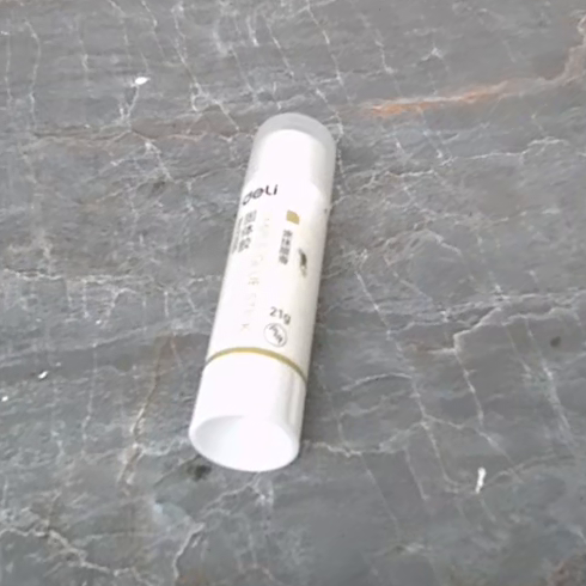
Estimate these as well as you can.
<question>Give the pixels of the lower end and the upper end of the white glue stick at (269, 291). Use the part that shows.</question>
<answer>(239, 470) and (298, 114)</answer>
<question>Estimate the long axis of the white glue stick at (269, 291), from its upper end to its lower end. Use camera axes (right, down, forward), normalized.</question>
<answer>x=-0.12, y=0.77, z=-0.63</answer>
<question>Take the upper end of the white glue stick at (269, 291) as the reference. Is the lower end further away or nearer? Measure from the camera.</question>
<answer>Nearer.</answer>
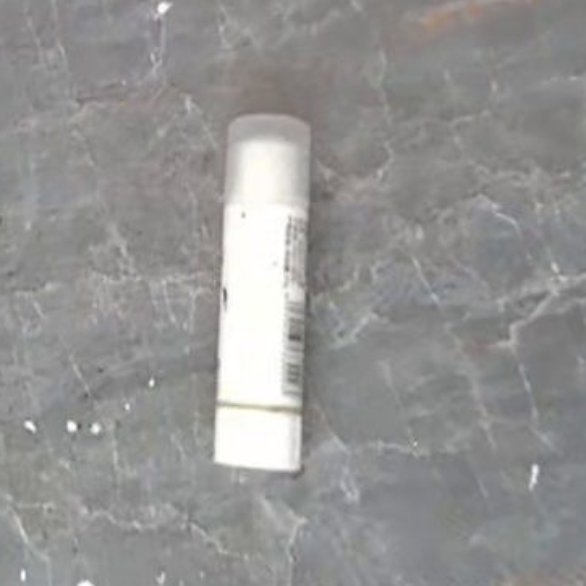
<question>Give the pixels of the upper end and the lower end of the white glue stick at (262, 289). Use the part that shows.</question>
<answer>(269, 113) and (256, 470)</answer>
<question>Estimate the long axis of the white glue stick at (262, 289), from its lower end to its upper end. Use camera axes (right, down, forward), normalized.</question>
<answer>x=0.05, y=-1.00, z=0.05</answer>
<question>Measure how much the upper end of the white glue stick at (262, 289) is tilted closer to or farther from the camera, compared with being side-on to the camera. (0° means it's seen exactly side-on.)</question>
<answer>3° farther.</answer>
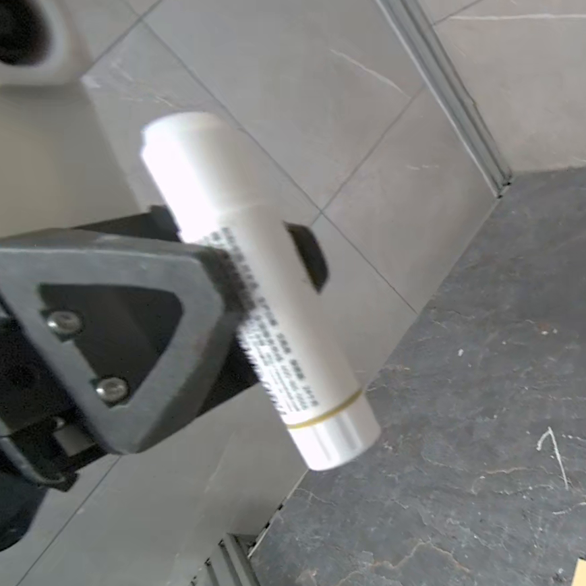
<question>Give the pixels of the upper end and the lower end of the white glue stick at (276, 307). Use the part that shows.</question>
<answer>(180, 113) and (351, 459)</answer>
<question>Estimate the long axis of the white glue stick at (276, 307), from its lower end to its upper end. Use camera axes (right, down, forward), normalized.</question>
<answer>x=-0.40, y=-0.92, z=-0.03</answer>
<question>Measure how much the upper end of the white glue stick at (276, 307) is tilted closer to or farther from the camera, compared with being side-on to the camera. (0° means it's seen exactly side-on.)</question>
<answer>3° closer.</answer>
